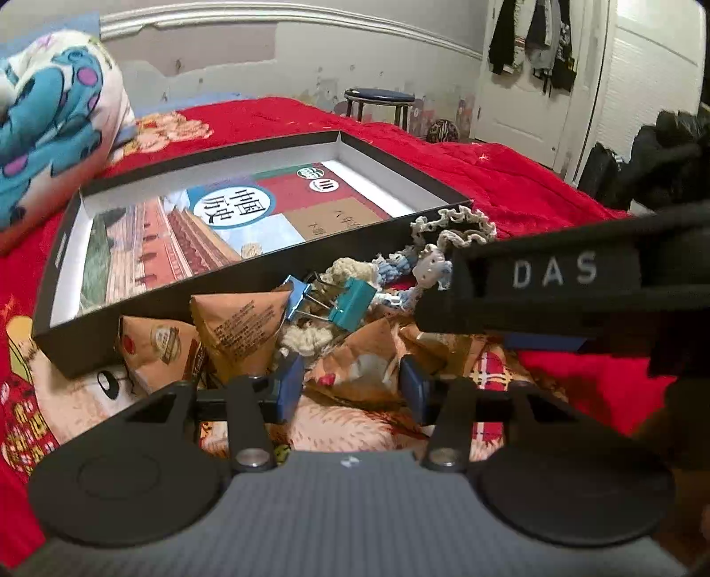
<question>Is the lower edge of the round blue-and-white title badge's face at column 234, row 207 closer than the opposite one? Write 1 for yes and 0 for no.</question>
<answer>1</answer>
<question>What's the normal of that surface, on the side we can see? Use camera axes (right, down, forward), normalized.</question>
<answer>x=0.10, y=-0.73, z=-0.68</answer>
